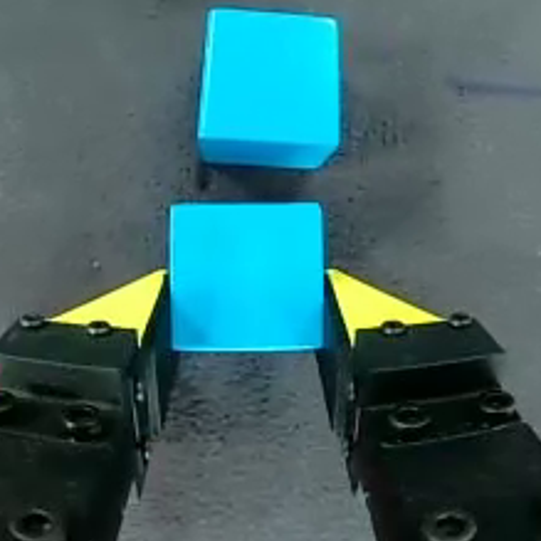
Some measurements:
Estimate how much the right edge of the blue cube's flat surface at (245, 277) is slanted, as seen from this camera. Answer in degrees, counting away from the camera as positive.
0
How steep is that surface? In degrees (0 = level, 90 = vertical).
7 degrees
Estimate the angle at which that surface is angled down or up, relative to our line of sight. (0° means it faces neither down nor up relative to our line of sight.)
up by 4 degrees
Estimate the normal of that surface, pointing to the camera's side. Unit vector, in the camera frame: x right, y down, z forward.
(0.04, -0.08, -1.00)
